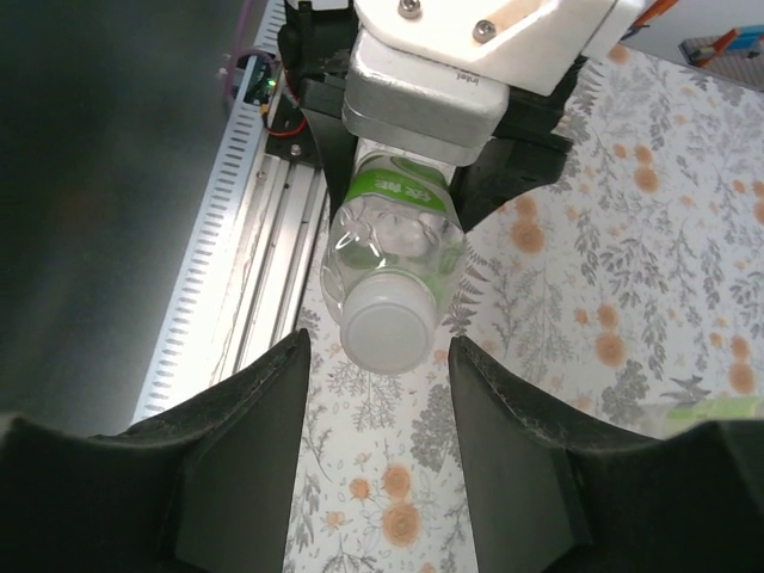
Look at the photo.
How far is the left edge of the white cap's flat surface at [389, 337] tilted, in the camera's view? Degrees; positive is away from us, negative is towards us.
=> -5
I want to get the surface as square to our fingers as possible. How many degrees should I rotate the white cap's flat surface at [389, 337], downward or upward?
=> Turn it downward by 23 degrees.
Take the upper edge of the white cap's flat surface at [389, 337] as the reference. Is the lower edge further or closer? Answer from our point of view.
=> Further.
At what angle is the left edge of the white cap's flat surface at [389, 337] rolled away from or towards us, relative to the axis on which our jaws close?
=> Towards us by 4 degrees.
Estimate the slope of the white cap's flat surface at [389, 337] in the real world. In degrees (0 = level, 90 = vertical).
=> 43 degrees.
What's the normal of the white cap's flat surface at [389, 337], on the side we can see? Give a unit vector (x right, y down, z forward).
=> [0.06, 0.46, -0.89]
